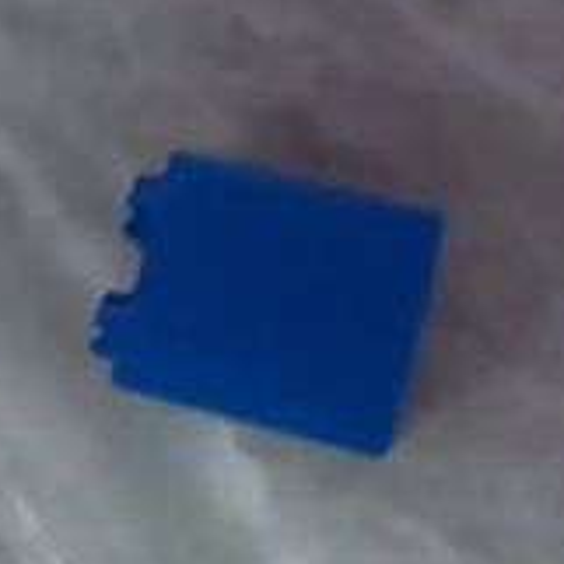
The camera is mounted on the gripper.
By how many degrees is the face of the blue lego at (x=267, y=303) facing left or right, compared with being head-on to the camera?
left by 3°
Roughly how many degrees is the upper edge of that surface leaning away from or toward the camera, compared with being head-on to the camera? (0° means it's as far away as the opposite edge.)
away from the camera by 5°
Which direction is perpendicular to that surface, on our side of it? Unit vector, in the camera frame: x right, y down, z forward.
(-0.04, -0.10, -0.99)
